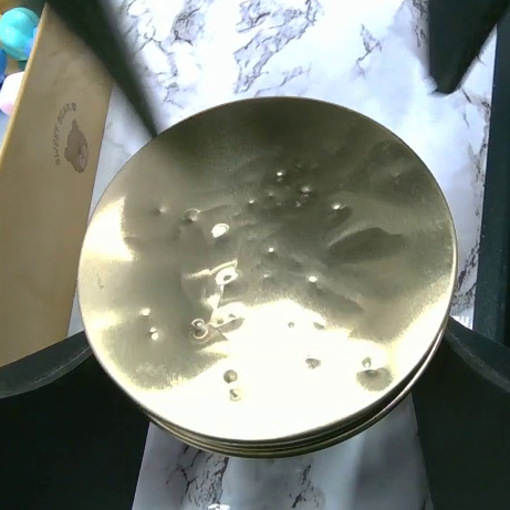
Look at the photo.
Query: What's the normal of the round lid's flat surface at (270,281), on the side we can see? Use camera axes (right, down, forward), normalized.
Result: [-0.14, -0.41, -0.90]
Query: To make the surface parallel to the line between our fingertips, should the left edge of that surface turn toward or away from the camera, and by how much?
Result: Turn it 2 degrees toward the camera.
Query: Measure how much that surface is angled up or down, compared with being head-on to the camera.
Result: 21 degrees up.
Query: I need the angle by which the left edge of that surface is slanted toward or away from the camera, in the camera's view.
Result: 7 degrees away from the camera.
